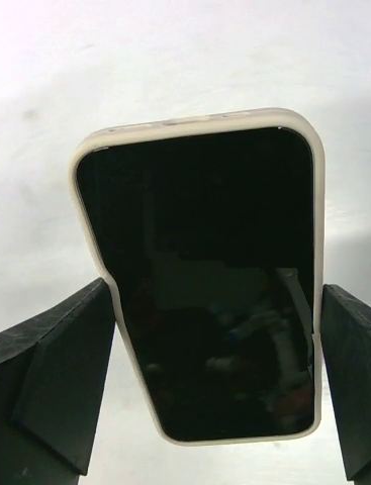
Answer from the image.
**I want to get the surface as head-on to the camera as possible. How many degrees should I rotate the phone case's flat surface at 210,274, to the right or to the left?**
turn it 1° to the right

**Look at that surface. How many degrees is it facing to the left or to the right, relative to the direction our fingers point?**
1° to the right

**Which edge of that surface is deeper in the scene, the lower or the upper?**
the lower edge

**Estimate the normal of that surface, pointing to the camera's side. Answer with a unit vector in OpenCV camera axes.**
(-0.08, 0.51, -0.86)

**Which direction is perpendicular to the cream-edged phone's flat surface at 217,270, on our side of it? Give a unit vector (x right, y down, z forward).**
(-0.08, 0.51, -0.86)

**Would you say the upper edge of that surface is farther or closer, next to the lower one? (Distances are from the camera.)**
closer

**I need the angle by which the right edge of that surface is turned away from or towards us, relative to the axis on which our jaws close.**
1° away from us

